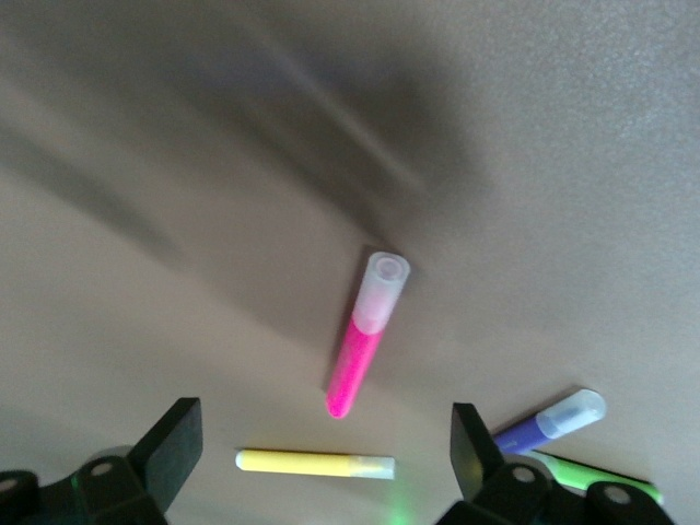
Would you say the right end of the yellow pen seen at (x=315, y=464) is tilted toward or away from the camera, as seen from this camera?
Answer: toward
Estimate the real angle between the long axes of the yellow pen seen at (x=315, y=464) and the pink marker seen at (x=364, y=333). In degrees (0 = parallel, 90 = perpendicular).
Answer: 71 degrees
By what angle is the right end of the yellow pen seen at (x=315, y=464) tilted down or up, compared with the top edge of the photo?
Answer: down by 4 degrees
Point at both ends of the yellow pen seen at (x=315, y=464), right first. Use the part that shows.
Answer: (x=394, y=469) and (x=235, y=459)
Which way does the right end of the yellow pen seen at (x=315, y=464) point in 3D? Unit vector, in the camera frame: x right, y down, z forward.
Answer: (0.98, -0.03, -0.20)
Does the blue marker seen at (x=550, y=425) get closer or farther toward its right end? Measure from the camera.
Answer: closer
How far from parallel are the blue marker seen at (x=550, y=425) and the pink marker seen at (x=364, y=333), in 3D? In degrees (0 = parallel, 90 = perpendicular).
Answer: 14 degrees
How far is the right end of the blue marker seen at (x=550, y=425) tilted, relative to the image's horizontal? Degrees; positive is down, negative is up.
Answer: -26
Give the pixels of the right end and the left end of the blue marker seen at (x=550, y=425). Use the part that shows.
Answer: (x=603, y=399) and (x=499, y=449)
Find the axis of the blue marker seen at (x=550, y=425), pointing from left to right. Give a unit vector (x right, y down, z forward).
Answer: (0.39, -0.61, -0.69)
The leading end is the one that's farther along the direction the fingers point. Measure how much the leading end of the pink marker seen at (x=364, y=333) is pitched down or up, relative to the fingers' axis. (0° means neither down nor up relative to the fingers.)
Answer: down by 47 degrees
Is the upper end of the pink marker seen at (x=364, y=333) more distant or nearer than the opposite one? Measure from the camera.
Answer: nearer
